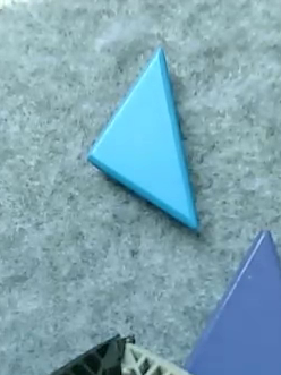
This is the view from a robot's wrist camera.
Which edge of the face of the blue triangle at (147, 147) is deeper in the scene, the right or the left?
The left edge.
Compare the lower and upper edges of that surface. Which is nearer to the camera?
The lower edge.
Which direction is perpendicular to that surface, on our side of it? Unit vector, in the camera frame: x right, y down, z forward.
x=-0.21, y=-0.22, z=-0.95
